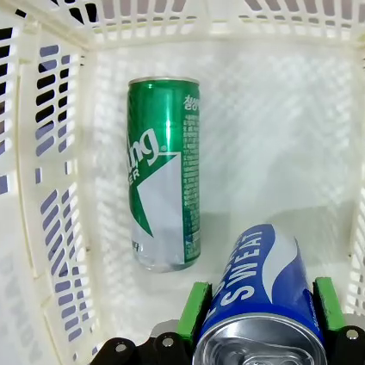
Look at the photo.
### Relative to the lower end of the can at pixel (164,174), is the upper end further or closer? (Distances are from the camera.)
closer

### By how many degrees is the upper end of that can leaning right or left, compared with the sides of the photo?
1 deg left

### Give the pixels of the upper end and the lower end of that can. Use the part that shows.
(166,77) and (168,271)

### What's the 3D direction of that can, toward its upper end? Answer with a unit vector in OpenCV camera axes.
(0.00, -0.98, -0.21)

